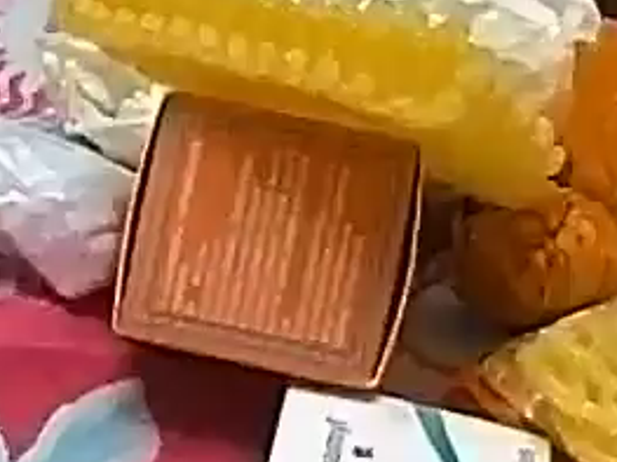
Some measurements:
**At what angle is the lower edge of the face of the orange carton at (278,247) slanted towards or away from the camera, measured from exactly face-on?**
4° towards the camera

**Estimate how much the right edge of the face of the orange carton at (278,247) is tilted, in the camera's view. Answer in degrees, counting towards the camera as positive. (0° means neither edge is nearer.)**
-3

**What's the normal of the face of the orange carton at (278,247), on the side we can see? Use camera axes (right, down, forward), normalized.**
(0.07, -0.08, -0.99)

